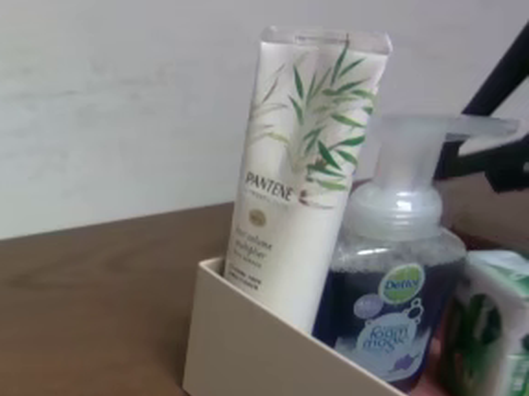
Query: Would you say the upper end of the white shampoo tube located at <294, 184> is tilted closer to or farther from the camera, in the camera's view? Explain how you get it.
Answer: Ends: upper <328, 24>; lower <265, 325>
Axis, lower to upper (right, down, forward): (0.12, -0.96, -0.24)
Result: Closer to the camera.
